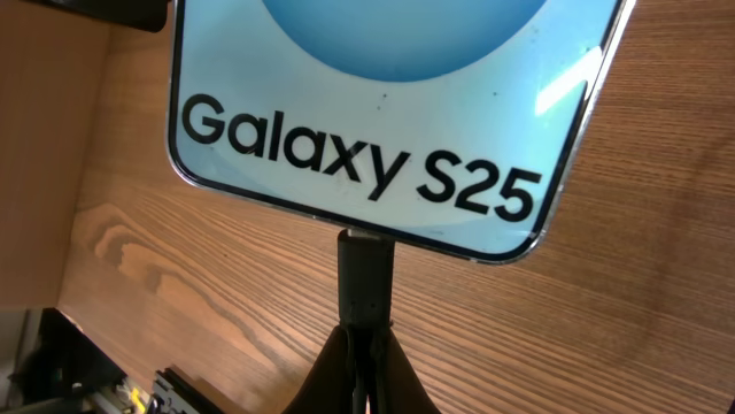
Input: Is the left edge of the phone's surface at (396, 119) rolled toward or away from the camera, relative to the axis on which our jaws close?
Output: Away
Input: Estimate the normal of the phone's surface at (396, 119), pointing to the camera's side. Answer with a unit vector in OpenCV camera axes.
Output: [-0.18, 0.19, -0.97]
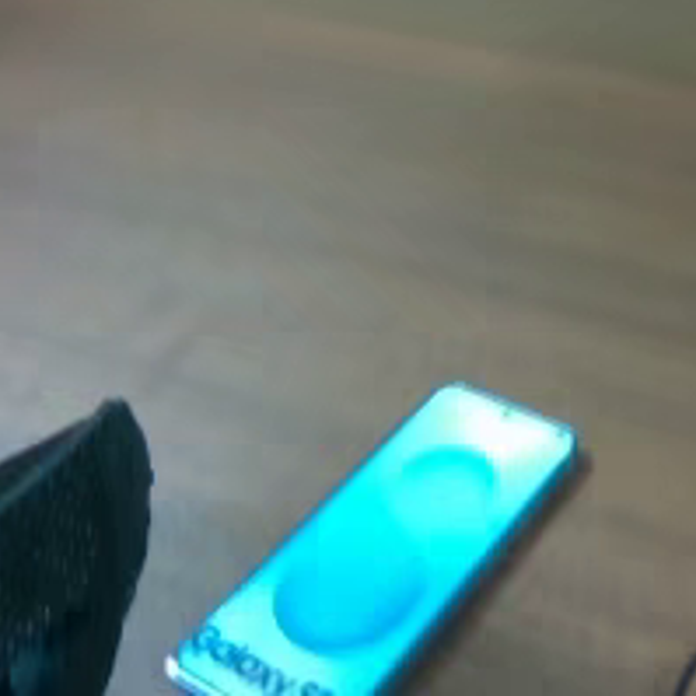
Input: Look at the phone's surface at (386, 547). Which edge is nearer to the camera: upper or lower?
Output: Lower
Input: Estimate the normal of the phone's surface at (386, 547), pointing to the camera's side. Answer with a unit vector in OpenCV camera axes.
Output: [-0.16, -0.76, -0.63]
